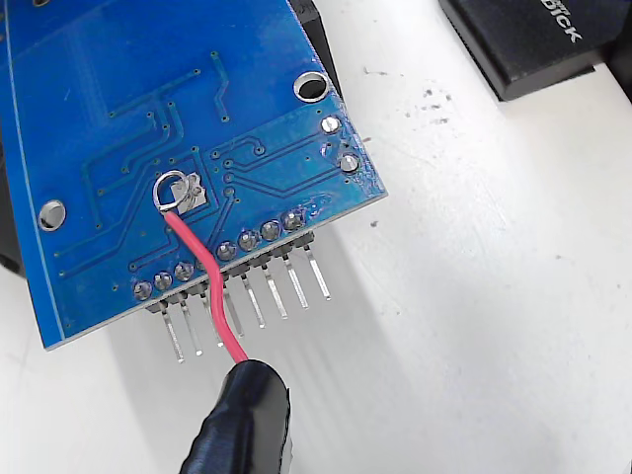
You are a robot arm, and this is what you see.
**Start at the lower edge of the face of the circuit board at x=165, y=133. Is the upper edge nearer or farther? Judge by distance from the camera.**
Farther.

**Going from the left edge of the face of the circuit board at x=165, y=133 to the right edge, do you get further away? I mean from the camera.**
Nope.

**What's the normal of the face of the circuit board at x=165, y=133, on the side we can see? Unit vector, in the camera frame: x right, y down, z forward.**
[-0.22, -0.29, -0.93]

